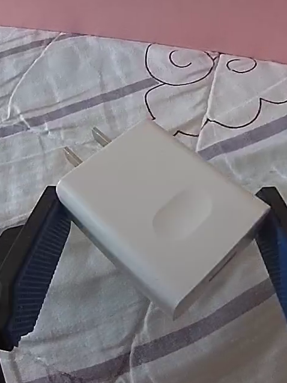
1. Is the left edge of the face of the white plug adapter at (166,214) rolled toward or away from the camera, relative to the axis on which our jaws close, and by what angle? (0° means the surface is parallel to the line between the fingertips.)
away from the camera by 2°
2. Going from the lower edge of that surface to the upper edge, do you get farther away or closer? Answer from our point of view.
farther away
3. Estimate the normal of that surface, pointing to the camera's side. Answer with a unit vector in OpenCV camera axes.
x=-0.06, y=-0.47, z=-0.88
